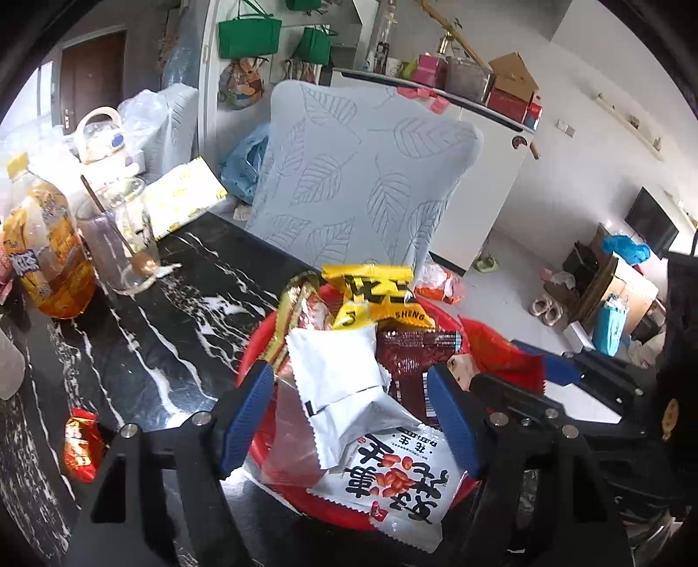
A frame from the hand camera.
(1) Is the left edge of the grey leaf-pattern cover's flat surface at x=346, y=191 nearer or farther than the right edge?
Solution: Farther.
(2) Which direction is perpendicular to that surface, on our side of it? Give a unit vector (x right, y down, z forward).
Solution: (-0.31, 0.22, -0.92)
